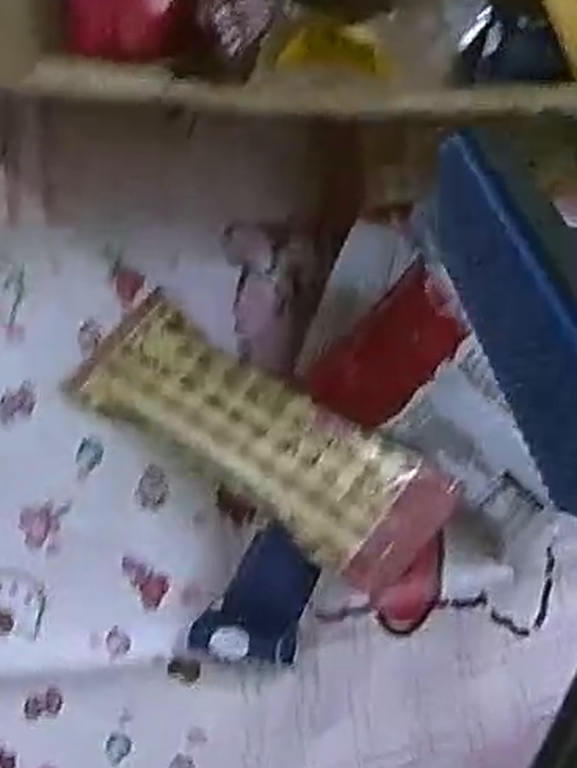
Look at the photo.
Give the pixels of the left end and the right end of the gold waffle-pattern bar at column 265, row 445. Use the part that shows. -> column 109, row 330 and column 427, row 551
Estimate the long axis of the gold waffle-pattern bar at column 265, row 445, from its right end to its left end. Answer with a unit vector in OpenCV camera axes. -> (-0.80, -0.58, 0.14)
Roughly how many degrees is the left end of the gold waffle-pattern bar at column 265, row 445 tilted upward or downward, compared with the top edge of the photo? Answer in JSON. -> {"direction": "up", "degrees": 35}
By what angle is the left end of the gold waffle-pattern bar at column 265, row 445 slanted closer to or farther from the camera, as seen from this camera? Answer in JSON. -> {"direction": "farther", "degrees": 7}
